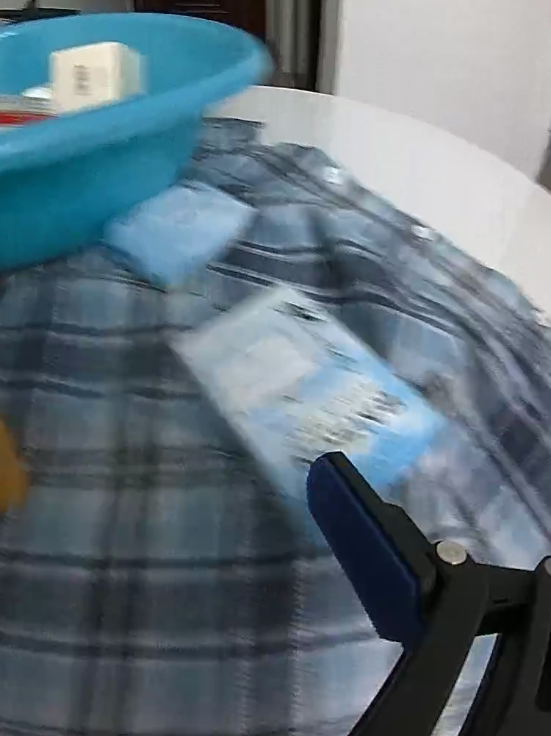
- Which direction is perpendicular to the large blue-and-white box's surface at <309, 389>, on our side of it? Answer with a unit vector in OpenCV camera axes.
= x=-0.06, y=-0.61, z=-0.79
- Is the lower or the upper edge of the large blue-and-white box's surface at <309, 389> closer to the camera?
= The lower edge.
